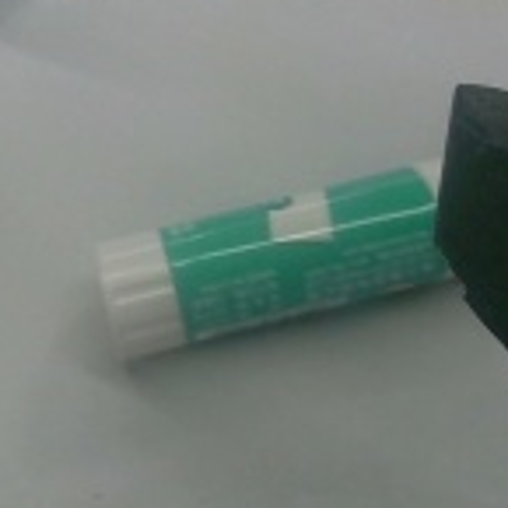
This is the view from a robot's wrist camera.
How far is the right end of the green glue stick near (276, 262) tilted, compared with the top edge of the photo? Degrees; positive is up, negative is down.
15

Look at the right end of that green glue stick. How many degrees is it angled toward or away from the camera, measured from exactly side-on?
12 deg away from the camera

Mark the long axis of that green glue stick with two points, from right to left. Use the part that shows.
(457, 214) and (105, 306)

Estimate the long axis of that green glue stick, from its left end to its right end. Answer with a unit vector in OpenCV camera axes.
[0.95, -0.25, 0.18]

